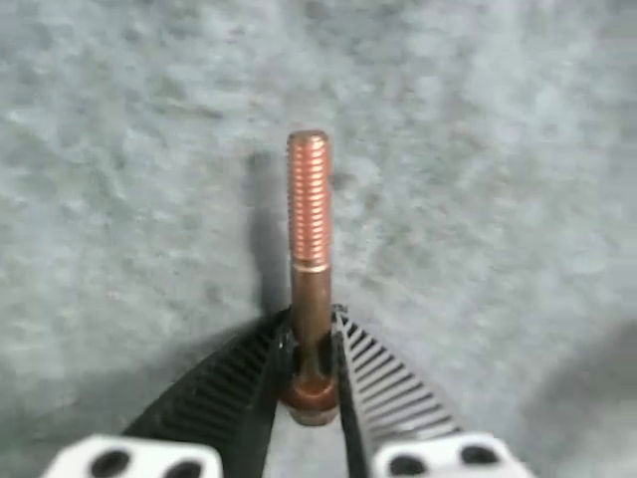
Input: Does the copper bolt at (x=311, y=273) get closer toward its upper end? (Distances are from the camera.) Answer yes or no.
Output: Yes.
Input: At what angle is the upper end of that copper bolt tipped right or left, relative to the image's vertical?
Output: Left by 1 deg.
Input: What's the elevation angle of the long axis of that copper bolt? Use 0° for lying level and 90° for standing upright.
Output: 1 deg.
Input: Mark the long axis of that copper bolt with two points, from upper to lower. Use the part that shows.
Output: (x=308, y=130) and (x=313, y=424)
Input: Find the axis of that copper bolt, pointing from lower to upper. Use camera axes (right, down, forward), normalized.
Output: (-0.01, -0.89, -0.45)
